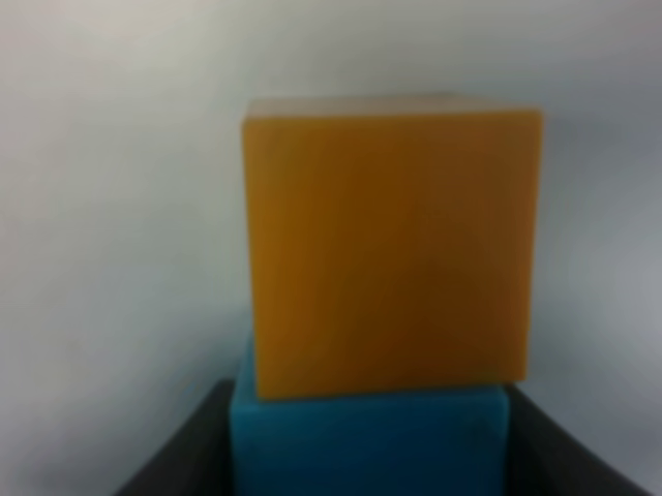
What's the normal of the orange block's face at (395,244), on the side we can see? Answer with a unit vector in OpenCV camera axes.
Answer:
(0.09, 0.32, -0.94)
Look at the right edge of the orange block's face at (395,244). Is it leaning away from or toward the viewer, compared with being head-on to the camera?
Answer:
Away from the viewer.
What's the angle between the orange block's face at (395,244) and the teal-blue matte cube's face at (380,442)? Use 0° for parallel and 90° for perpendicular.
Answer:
1°.
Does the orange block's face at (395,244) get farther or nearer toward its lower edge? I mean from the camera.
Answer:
Farther.
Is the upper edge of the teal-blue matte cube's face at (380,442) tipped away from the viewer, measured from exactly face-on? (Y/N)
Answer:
N
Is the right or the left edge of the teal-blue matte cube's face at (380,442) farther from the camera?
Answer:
The right edge.
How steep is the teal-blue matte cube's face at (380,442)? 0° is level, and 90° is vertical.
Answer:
4°.
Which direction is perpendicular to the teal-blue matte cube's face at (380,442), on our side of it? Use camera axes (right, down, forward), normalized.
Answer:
(0.08, 0.31, -0.95)
